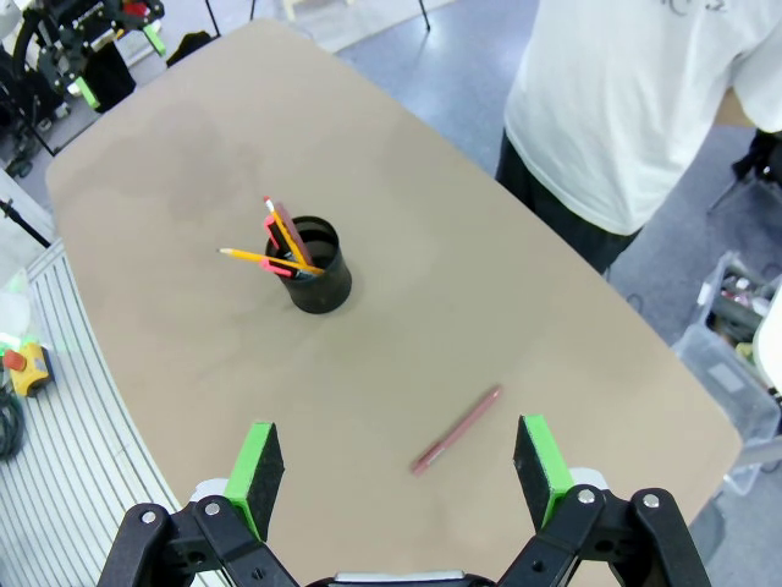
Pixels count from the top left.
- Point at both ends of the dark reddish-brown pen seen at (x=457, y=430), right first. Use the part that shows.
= (x=501, y=387) and (x=412, y=472)
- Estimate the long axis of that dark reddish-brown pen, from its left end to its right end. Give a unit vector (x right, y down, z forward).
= [0.74, -0.63, 0.23]
